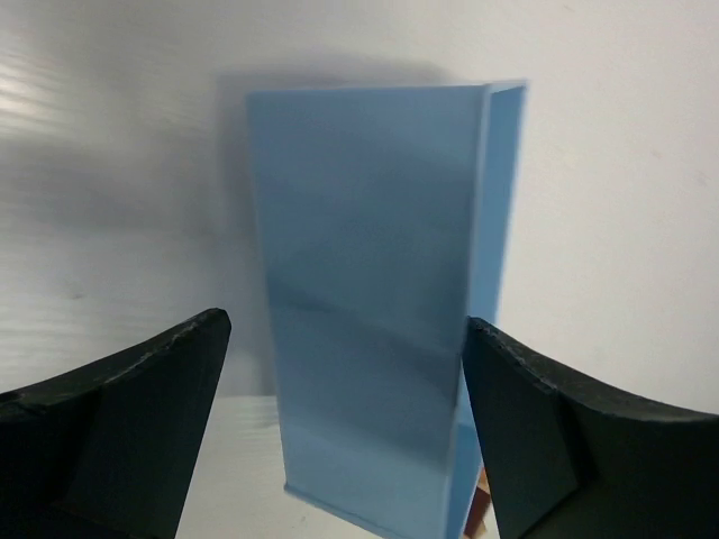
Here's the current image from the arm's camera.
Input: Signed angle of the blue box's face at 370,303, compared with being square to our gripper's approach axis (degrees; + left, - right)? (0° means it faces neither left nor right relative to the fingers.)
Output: 24
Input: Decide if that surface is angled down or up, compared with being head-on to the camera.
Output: down
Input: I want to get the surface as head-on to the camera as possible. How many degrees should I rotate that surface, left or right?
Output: turn it right by 23 deg
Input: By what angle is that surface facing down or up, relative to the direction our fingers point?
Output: up by 28 deg
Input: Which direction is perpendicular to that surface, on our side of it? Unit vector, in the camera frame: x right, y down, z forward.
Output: x=-0.37, y=0.34, z=-0.86
